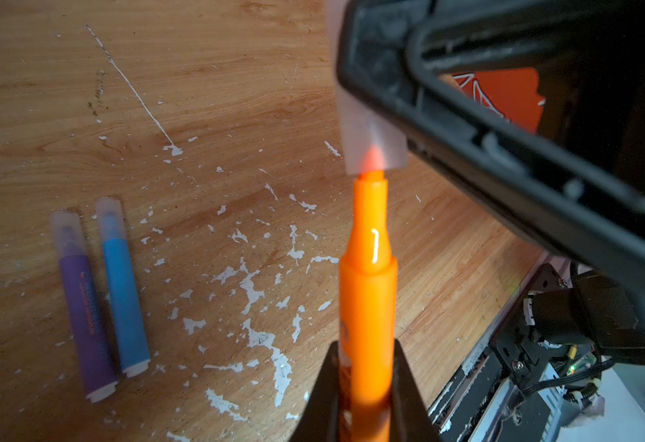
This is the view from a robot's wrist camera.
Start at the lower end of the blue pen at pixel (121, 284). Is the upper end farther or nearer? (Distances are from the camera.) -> Farther
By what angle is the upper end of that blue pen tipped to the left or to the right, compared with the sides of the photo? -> 10 degrees to the left
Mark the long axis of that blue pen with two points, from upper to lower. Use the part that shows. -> (105, 197) and (137, 374)
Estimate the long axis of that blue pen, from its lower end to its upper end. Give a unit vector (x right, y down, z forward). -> (-0.38, -0.88, 0.27)
